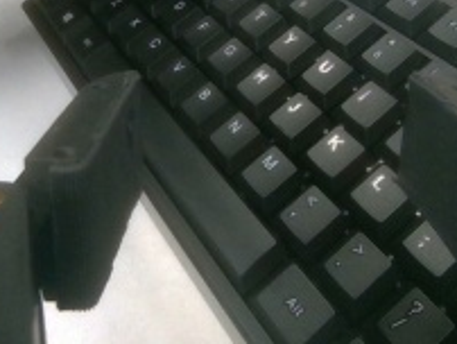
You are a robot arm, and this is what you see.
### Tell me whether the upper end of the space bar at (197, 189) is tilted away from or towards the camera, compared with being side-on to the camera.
Away.

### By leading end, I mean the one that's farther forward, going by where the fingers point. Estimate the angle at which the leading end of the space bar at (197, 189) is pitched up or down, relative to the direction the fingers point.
Up by 23 degrees.

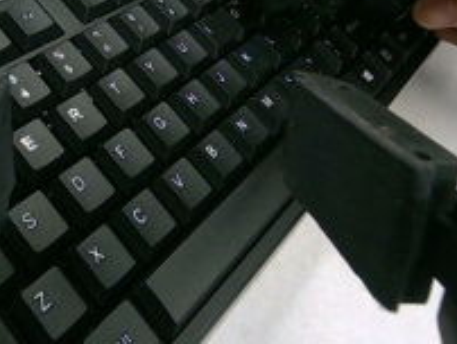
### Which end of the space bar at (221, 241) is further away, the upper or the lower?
Upper.

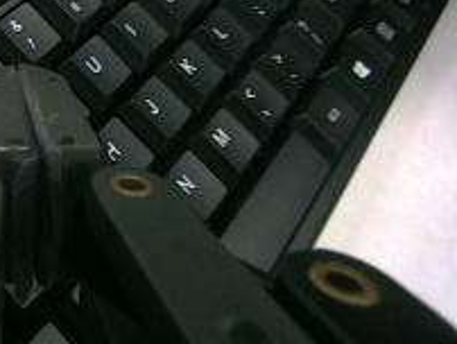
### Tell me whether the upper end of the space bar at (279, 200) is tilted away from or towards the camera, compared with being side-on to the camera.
Away.

